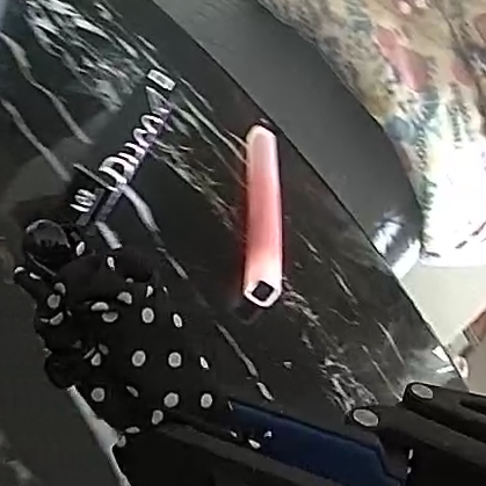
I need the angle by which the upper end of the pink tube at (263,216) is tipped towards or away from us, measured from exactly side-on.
56 degrees away

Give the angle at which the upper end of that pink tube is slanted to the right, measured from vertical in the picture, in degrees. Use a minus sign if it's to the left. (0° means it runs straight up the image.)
0

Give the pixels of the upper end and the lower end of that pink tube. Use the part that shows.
(260,125) and (261,307)

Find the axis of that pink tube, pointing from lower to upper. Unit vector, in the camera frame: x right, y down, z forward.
[0.03, -0.60, 0.80]

